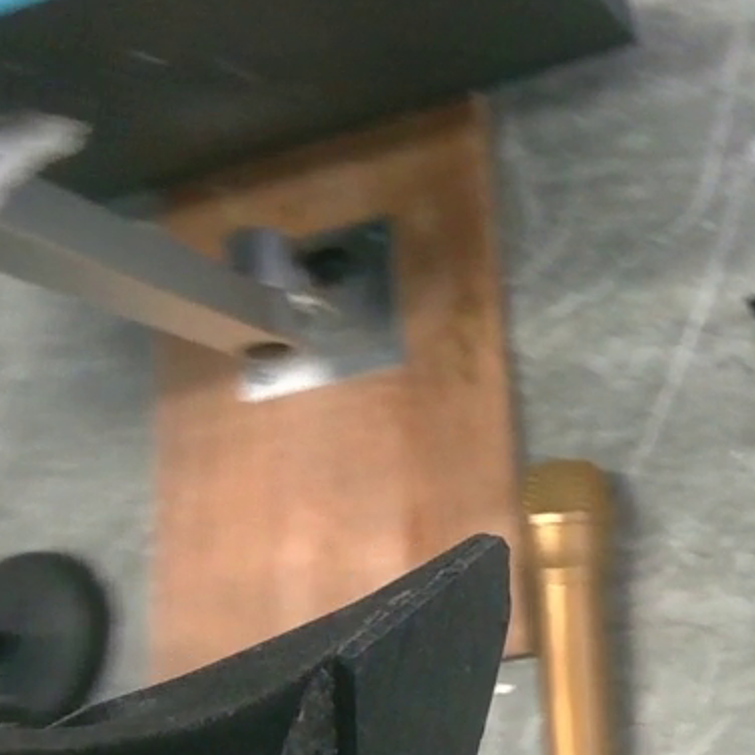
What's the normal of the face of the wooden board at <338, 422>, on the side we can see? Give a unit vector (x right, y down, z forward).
[-0.51, -0.31, -0.80]
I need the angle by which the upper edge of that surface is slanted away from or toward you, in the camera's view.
Away from me by 19°
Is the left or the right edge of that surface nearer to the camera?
The right edge
